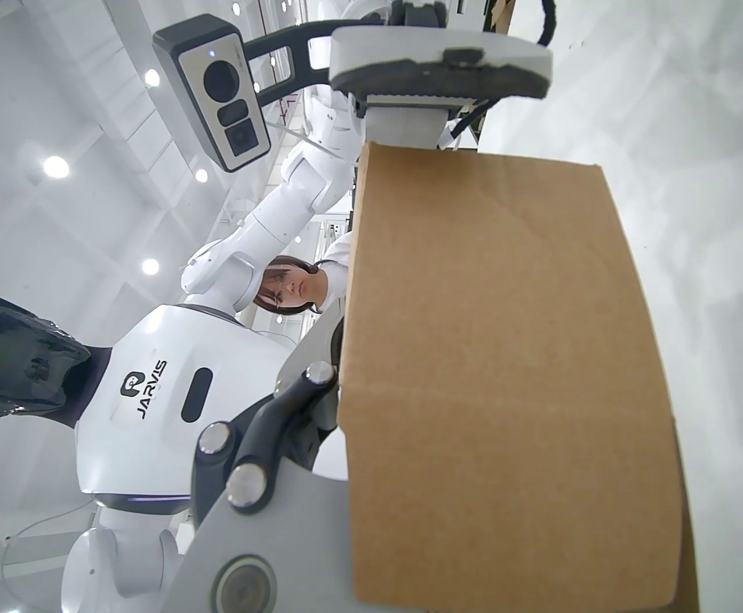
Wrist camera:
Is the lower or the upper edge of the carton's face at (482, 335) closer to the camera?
lower
